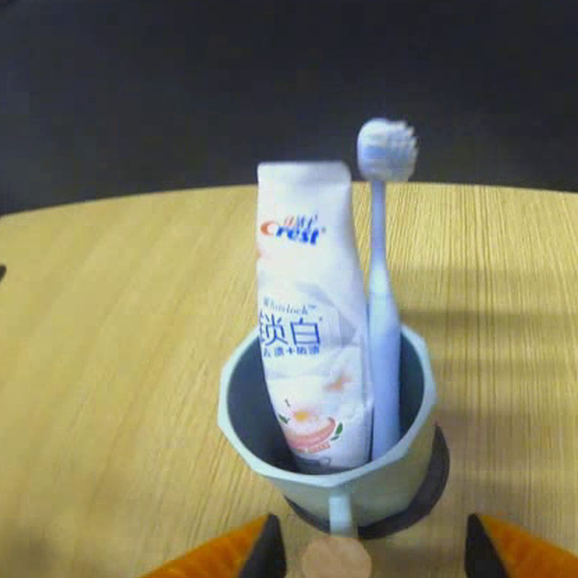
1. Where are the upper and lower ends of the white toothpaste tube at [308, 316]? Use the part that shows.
[289, 160] and [334, 472]
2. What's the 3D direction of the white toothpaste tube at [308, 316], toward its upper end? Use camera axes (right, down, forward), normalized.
[-0.13, -0.98, -0.14]
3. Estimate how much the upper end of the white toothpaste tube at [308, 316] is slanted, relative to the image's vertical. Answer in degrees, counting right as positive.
-8
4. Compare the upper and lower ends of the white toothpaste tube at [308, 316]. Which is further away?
Lower.
